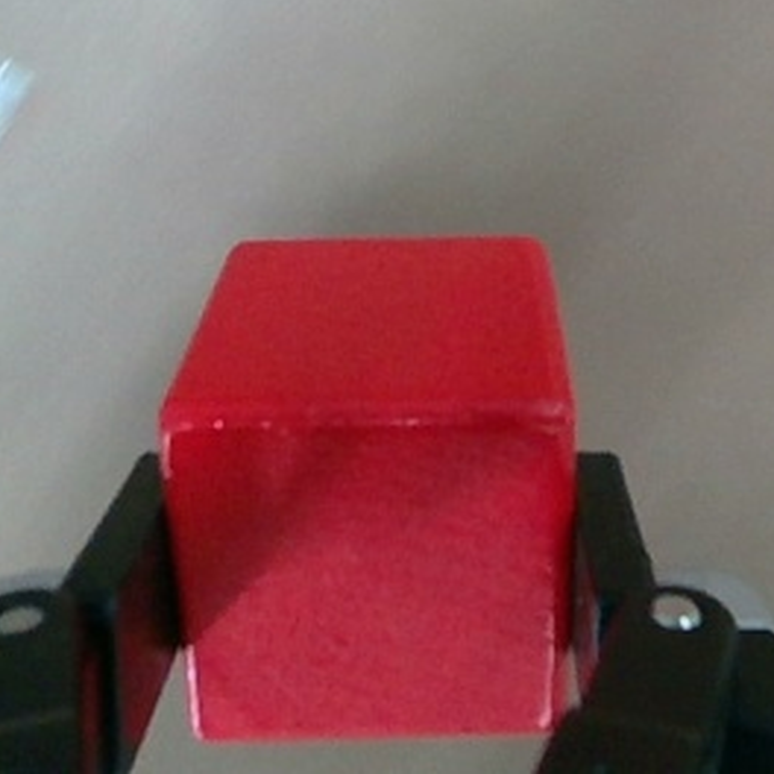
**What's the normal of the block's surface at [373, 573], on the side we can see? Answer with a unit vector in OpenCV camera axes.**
(-0.06, 0.46, -0.89)

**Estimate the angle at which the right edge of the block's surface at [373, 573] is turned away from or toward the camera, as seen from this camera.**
5° toward

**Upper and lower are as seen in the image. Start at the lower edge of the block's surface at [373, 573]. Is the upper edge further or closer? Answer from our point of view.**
closer

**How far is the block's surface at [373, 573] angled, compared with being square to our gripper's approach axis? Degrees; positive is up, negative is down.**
-7

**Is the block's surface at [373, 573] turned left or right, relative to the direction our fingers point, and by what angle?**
1° left

